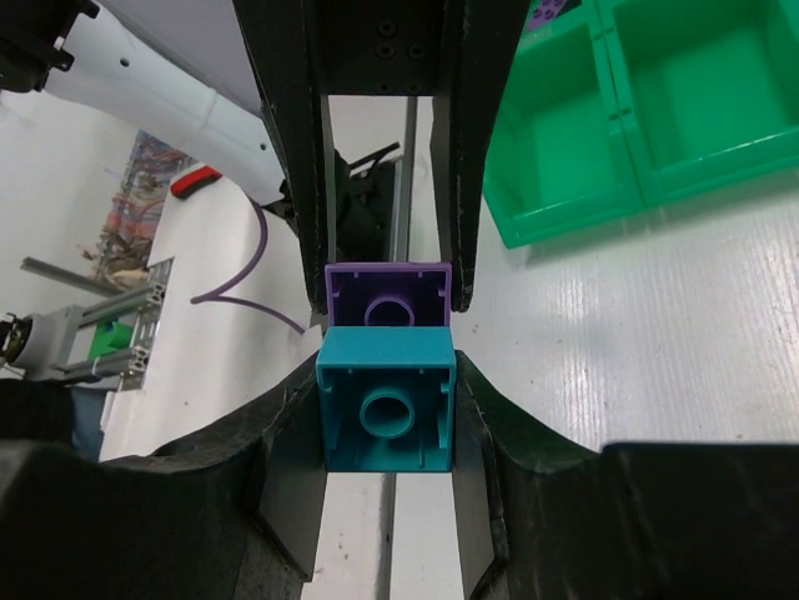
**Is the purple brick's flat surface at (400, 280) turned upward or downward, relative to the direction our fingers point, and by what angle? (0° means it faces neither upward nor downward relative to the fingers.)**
Up by 19°.

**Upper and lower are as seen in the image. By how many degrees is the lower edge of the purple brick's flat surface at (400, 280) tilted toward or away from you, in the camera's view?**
Away by 29°.

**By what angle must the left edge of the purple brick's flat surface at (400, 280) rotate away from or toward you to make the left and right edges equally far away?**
Turn it toward me by 2°.

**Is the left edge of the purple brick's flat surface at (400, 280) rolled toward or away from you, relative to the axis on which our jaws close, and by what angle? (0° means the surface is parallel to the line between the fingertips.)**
0°.

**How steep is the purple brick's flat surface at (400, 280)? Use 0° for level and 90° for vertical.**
62°.

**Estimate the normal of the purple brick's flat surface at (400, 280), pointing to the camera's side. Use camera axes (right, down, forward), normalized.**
[-0.03, 0.51, -0.86]

